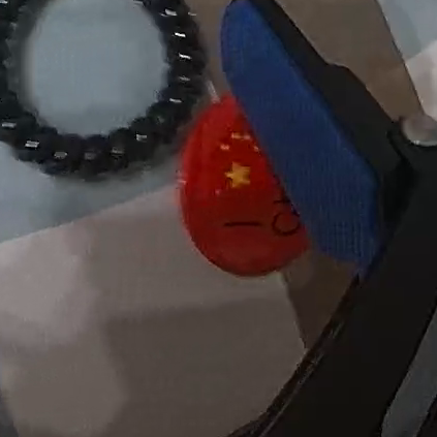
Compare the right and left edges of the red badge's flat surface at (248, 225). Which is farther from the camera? right
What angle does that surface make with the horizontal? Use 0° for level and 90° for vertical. 24°
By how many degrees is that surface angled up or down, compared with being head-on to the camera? 20° down
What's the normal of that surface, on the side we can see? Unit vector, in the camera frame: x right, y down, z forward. x=0.34, y=0.31, z=-0.89
